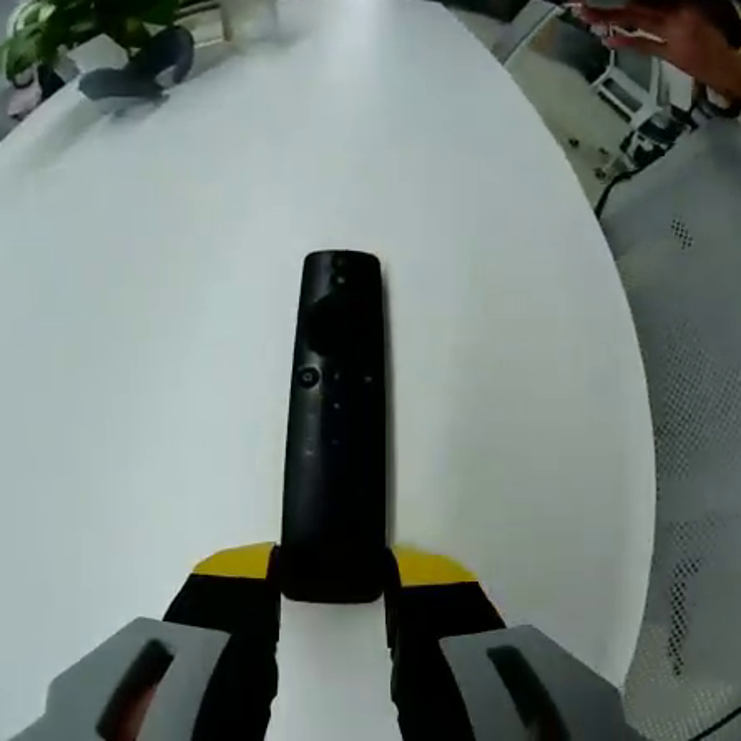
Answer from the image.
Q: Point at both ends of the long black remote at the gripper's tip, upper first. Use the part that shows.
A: (x=340, y=251) and (x=331, y=603)
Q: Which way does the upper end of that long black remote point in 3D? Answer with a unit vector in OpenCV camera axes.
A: (-0.01, -0.94, 0.35)
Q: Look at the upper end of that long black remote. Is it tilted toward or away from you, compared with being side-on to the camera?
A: away
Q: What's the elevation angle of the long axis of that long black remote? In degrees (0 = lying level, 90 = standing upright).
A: 1°
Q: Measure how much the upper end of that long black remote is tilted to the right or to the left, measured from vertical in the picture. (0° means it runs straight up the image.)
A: 1° right
